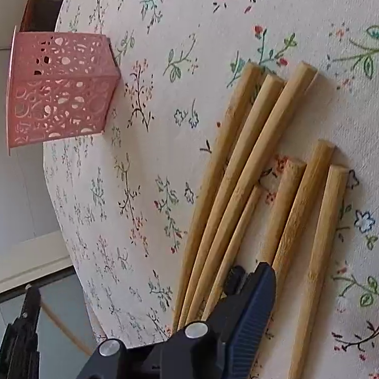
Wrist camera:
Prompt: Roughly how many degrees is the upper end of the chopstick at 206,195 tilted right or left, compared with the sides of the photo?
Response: 17 deg right

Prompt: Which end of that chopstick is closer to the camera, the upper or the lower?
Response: The upper end

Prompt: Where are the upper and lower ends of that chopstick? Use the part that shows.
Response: 256,65 and 174,330

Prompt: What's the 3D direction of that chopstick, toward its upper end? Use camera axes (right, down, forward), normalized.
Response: (0.23, -0.79, -0.56)

